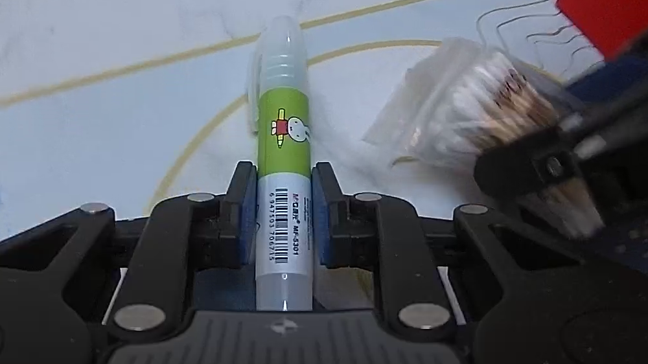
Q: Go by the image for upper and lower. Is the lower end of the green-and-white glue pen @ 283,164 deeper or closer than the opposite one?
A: closer
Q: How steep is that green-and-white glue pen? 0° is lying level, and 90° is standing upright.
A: 12°
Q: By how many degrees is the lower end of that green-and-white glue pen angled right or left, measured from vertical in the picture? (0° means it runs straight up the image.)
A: right by 2°
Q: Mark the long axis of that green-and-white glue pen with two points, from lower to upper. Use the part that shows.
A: 288,310 and 278,16
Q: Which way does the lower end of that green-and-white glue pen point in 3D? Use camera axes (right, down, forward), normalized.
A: x=0.08, y=0.79, z=-0.61
